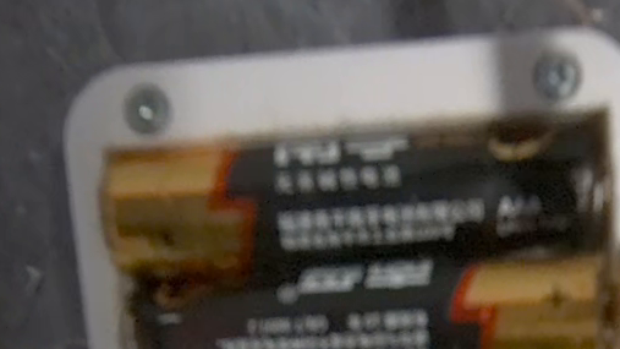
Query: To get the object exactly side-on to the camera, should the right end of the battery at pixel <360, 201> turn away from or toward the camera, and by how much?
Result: Turn it away from the camera by 3 degrees
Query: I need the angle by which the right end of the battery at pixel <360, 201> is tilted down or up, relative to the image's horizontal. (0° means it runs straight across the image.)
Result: Up by 3 degrees
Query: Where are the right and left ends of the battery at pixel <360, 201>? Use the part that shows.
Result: <609, 187> and <103, 215>
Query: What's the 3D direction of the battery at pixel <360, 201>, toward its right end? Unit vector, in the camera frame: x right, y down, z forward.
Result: x=0.99, y=-0.07, z=-0.11
